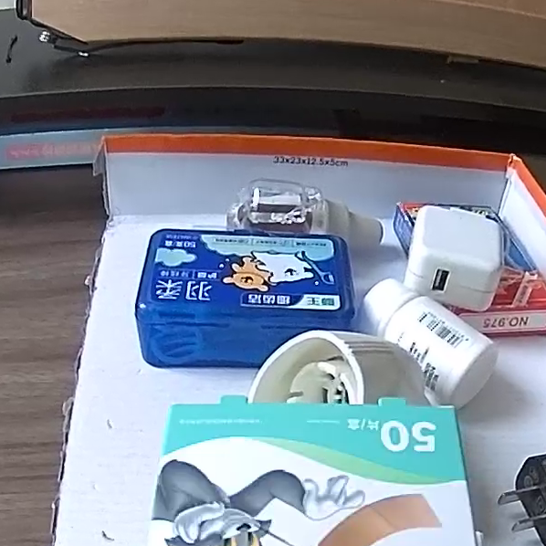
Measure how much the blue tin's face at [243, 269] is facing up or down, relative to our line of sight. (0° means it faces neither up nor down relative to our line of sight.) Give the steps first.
Normal (right, down, forward): [0.06, -0.77, -0.63]
Result: Up by 51 degrees.
